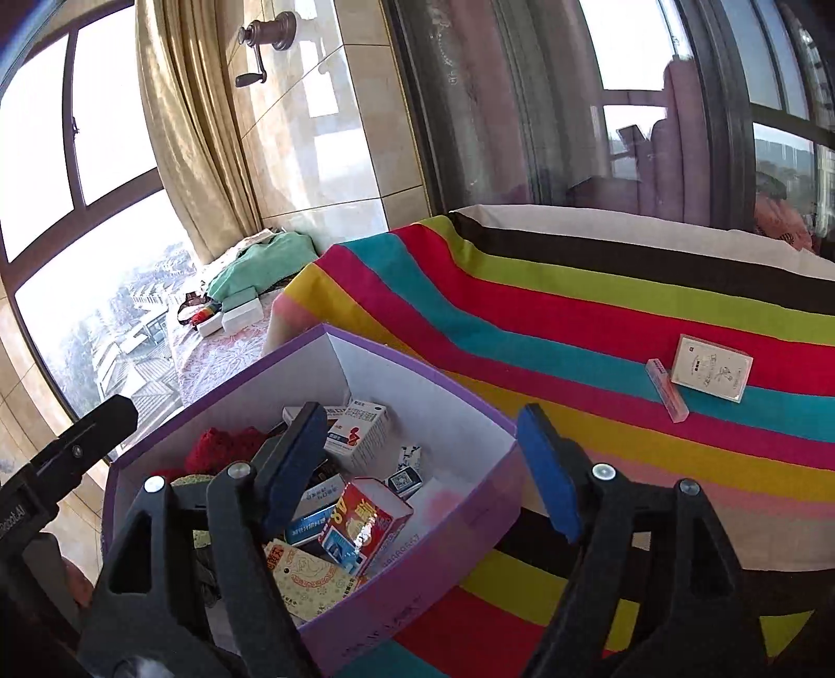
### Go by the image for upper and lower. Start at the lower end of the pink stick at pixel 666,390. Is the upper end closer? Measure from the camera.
no

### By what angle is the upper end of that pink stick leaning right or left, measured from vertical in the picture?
left by 29°

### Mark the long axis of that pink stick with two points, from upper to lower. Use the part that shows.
649,359 and 683,422

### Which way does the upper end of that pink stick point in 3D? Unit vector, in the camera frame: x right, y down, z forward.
(0.11, -0.59, 0.80)

